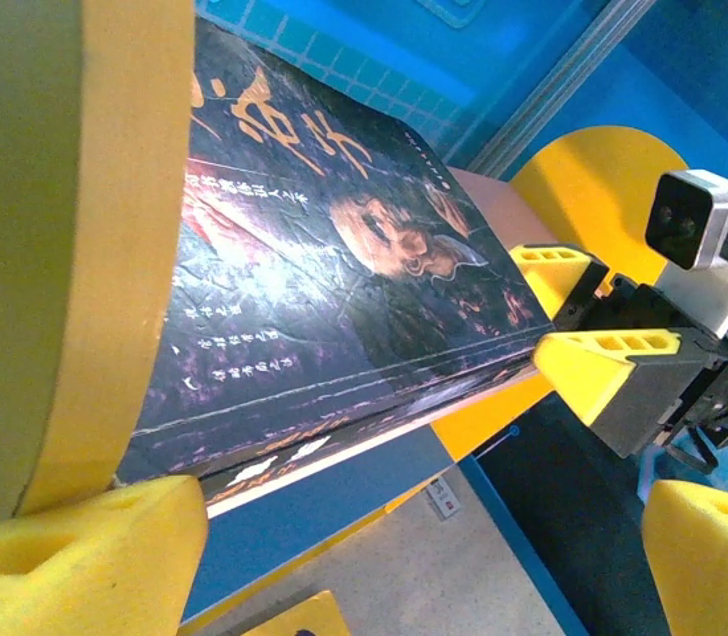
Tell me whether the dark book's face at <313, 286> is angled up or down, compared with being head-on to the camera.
up
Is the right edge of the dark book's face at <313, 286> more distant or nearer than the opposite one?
more distant
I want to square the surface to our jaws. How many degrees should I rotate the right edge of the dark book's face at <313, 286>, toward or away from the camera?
turn it toward the camera by 42°
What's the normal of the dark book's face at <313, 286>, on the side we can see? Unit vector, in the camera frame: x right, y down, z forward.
[0.61, -0.54, -0.58]
